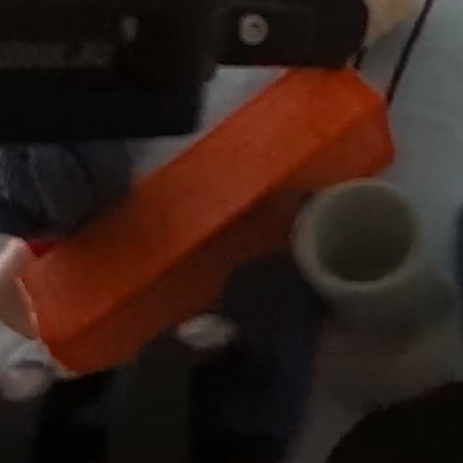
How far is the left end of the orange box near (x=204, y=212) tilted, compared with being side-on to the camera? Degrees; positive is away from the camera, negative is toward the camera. 4
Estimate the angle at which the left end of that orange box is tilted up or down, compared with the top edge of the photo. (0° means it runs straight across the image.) 38° down
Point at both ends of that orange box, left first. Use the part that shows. (x=42, y=341) and (x=370, y=81)
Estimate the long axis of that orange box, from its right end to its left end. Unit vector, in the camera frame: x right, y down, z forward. (-0.78, 0.63, 0.05)
